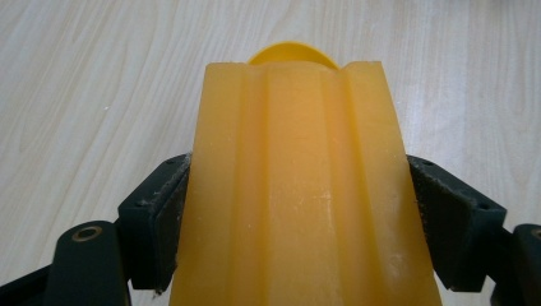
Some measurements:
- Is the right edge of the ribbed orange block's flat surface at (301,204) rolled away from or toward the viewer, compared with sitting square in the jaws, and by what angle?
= Toward by 1°
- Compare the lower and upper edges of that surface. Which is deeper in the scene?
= Upper
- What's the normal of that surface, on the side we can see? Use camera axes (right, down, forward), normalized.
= x=-0.01, y=-0.39, z=-0.92
